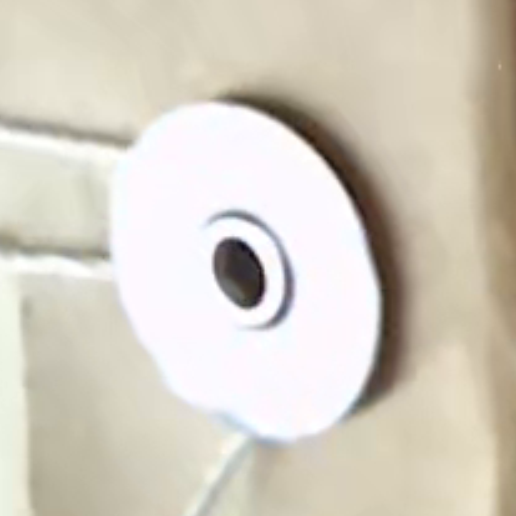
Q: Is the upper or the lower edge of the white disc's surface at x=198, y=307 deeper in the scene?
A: Lower
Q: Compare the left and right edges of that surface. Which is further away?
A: Left
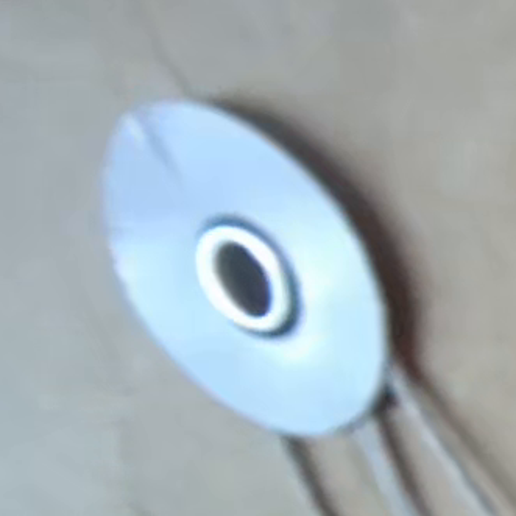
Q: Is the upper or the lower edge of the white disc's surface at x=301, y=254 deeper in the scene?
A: Lower
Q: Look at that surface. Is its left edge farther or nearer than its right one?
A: Farther
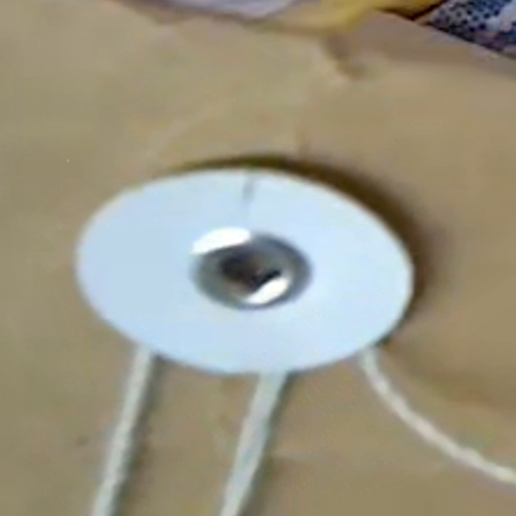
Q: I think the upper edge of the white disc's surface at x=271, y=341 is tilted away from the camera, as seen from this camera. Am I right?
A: No
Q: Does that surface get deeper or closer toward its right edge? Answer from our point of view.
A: Closer
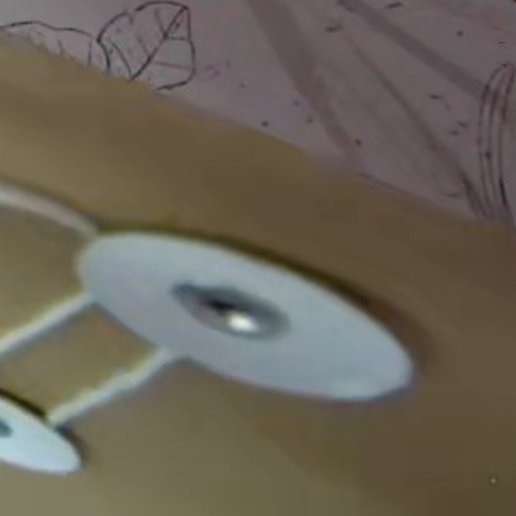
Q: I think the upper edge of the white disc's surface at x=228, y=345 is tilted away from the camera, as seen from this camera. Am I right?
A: No
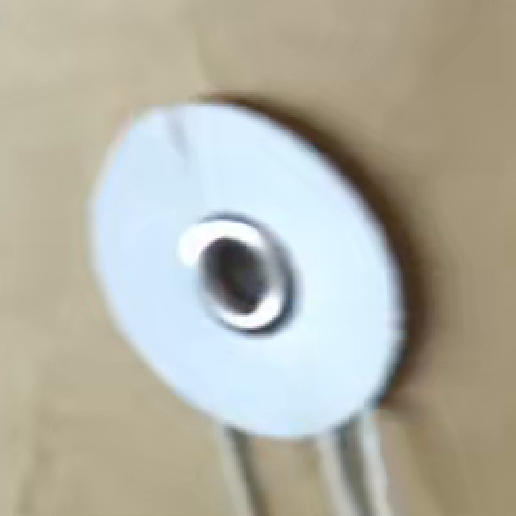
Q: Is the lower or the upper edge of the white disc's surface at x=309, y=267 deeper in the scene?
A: Lower
